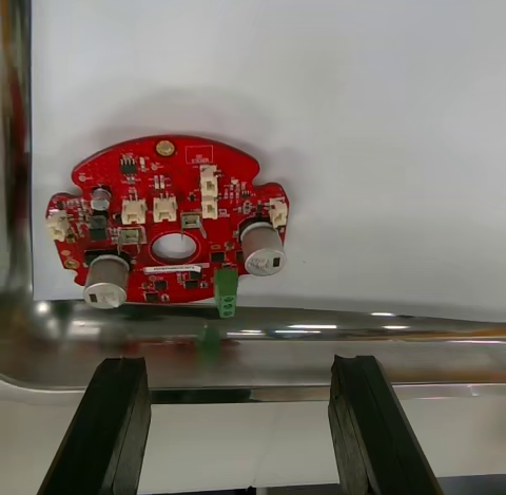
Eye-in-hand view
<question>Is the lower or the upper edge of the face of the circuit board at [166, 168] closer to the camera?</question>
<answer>Upper</answer>
